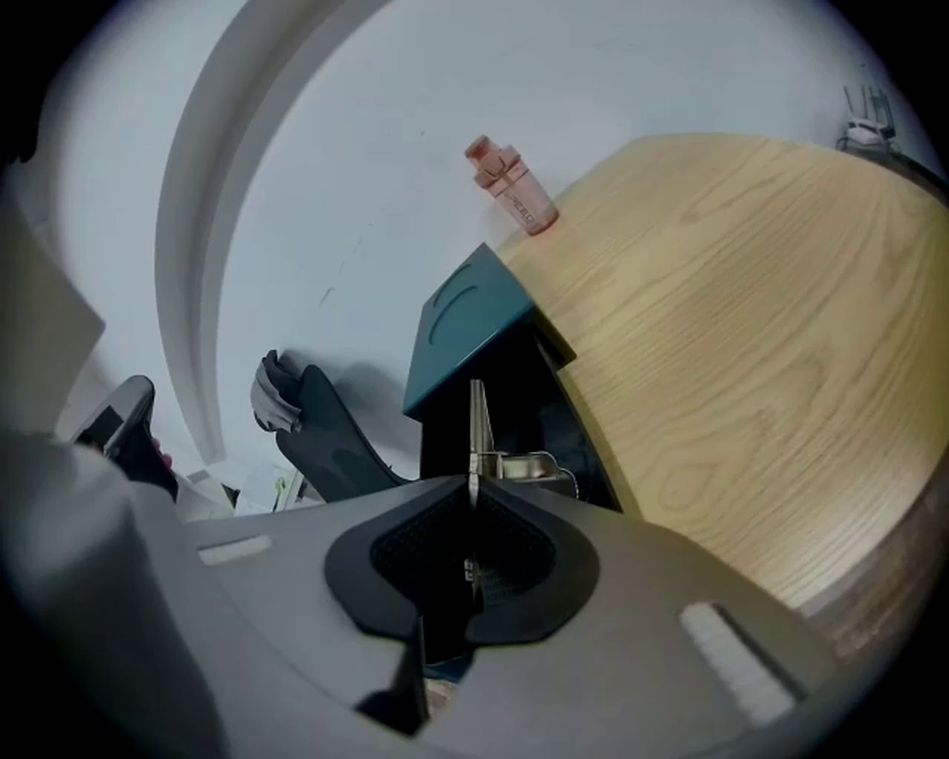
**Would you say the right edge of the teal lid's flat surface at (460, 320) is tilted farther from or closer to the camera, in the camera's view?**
Closer

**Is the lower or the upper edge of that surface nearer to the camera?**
Lower

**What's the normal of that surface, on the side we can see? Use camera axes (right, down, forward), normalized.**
(-0.69, -0.48, -0.54)

